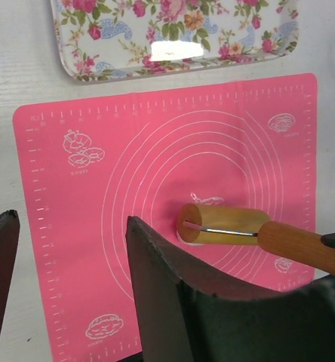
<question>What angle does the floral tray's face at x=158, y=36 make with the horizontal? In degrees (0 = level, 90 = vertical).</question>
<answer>1°</answer>
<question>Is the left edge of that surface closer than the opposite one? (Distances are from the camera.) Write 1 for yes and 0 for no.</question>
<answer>1</answer>
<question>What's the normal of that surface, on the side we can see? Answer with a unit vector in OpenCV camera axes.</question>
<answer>x=0.56, y=0.15, z=-0.81</answer>
